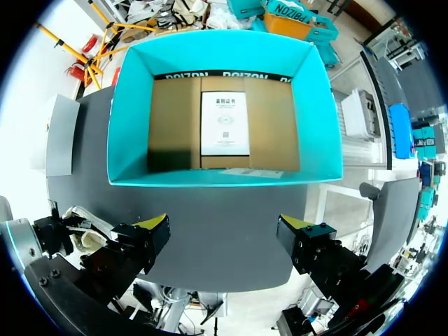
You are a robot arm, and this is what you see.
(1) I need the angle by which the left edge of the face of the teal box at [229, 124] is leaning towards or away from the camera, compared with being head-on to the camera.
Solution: towards by 2 deg
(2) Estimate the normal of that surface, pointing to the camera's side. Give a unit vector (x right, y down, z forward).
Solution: [0.01, 0.03, -1.00]
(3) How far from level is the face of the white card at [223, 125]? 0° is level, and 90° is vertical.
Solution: 1 deg
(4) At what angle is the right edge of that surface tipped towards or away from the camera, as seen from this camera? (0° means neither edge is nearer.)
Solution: 0 deg
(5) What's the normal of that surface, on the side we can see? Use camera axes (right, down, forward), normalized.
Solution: [0.01, 0.03, -1.00]
